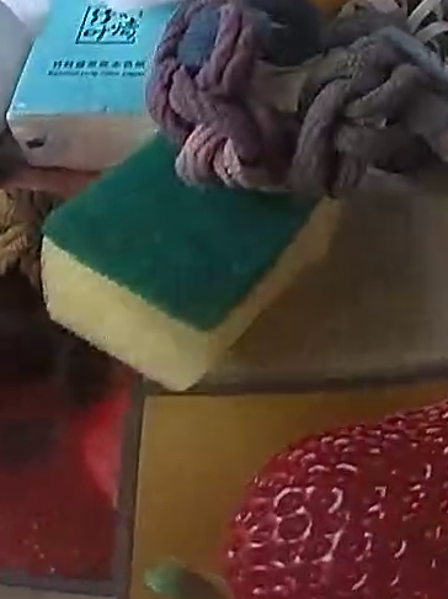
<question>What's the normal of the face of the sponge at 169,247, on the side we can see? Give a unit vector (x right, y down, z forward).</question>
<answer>(0.03, -0.49, -0.87)</answer>
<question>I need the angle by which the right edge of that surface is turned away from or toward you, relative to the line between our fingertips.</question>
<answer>away from me by 3°</answer>
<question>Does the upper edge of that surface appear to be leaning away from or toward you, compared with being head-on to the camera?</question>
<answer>away from me</answer>
